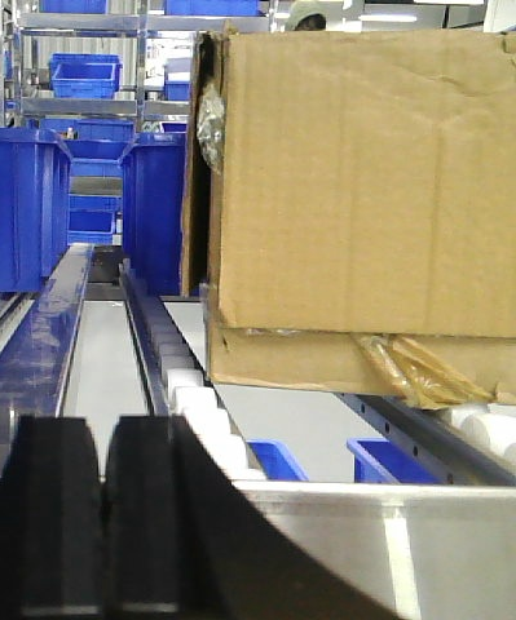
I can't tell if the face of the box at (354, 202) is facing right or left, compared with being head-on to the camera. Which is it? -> Right
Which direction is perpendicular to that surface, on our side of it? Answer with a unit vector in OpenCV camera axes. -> [0.11, 0.12, -0.99]
